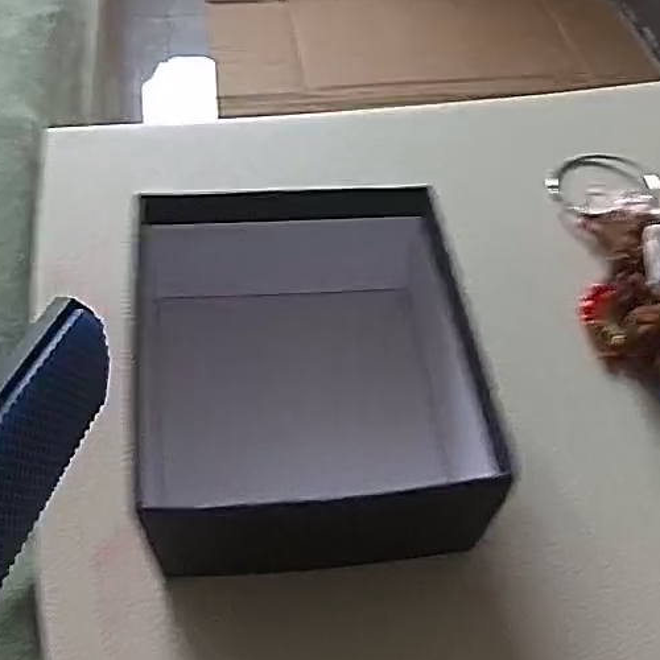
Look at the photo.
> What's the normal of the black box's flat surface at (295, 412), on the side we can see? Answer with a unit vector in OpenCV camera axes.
[0.06, -0.56, -0.82]
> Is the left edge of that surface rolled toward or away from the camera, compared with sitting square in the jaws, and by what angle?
toward by 8 degrees
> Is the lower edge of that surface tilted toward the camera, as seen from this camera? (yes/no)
yes
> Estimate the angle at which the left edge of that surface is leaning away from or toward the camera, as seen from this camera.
toward by 2 degrees
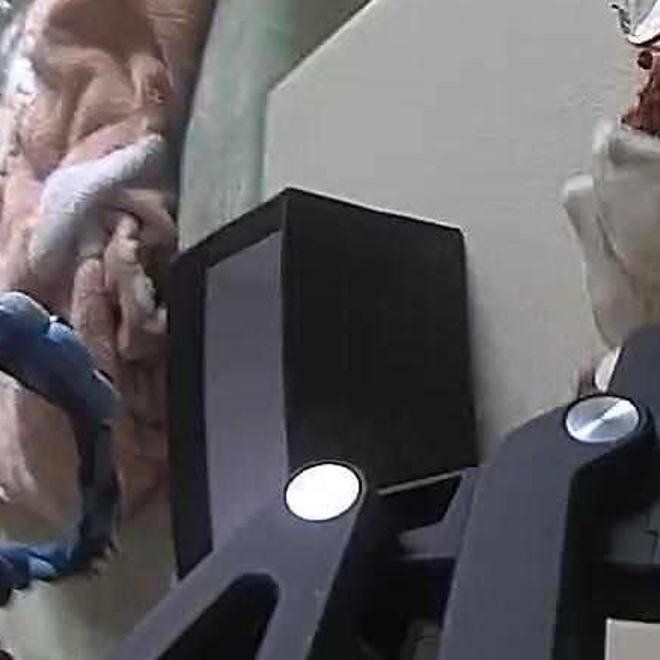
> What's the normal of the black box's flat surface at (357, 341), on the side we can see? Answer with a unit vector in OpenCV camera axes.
[0.45, -0.16, -0.88]
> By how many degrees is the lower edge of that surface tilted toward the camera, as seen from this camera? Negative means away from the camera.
10
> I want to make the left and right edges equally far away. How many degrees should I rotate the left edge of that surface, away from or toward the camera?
turn it away from the camera by 29 degrees
